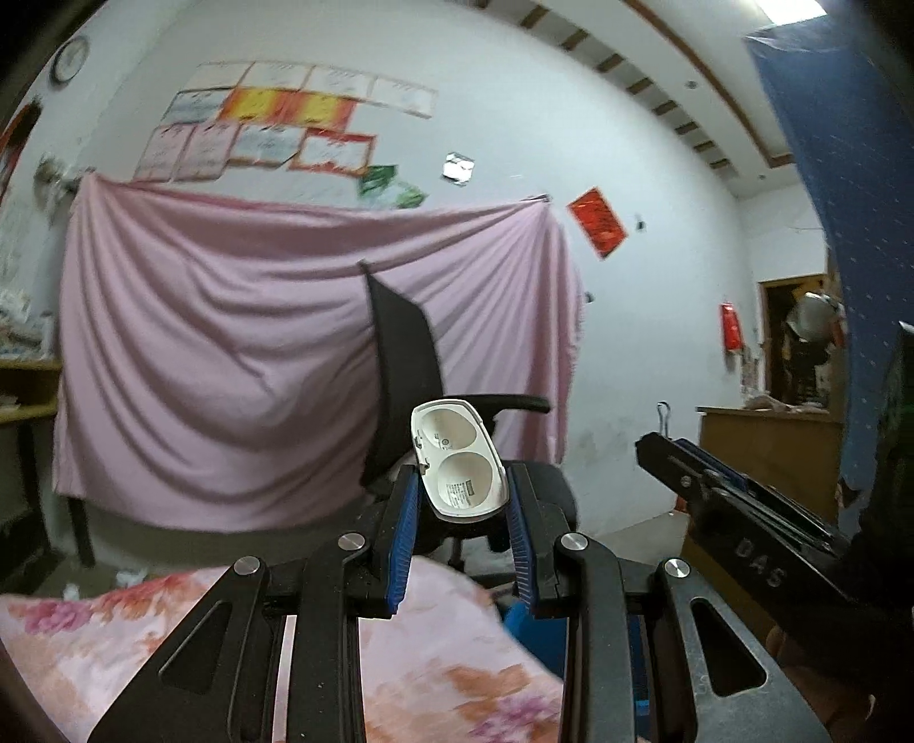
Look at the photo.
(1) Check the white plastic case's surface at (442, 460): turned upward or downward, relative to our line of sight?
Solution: Up.
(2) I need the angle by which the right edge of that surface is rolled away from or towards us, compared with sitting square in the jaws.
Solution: Away by 7 degrees.
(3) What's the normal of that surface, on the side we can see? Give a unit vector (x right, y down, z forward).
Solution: [0.14, -0.73, -0.67]
